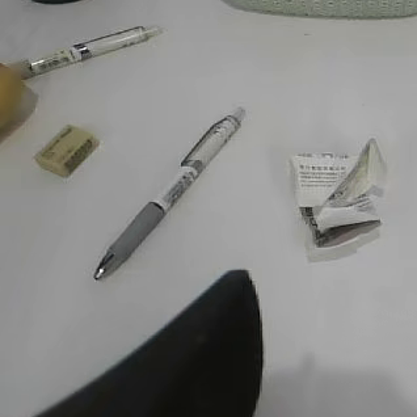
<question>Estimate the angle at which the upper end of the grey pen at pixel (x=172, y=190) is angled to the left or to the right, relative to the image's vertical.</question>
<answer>To the right by 40°.</answer>
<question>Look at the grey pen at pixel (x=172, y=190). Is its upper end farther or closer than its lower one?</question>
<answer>Farther.</answer>
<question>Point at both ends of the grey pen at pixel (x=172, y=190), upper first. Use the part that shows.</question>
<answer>(x=241, y=108) and (x=97, y=280)</answer>
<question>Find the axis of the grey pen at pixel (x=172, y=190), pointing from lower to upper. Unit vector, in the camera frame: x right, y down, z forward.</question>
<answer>[0.54, -0.74, 0.41]</answer>
